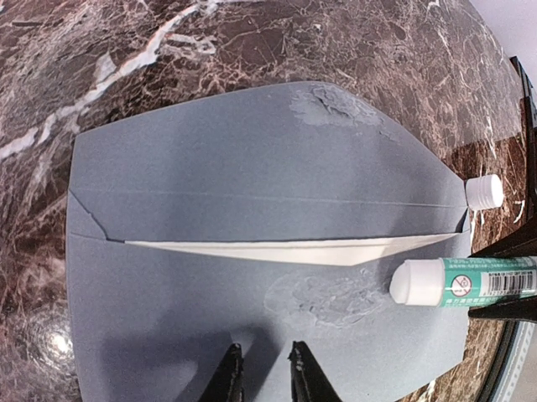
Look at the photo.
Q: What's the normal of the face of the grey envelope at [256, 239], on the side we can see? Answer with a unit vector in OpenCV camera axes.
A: (0.39, -0.14, -0.91)
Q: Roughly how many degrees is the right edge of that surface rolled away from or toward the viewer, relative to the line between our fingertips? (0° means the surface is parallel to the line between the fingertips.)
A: Away by 22 degrees.
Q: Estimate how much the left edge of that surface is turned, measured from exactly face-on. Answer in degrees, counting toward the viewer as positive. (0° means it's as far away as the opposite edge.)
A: 20
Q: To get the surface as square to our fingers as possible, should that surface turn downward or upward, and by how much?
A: Turn it down by 32 degrees.
